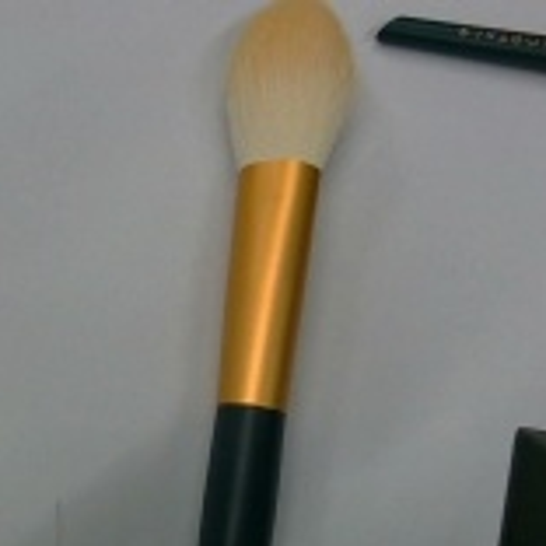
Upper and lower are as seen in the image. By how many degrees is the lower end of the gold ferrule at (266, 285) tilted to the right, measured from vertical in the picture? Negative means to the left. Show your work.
Ends: lower (252, 404); upper (281, 160)
Result: -7
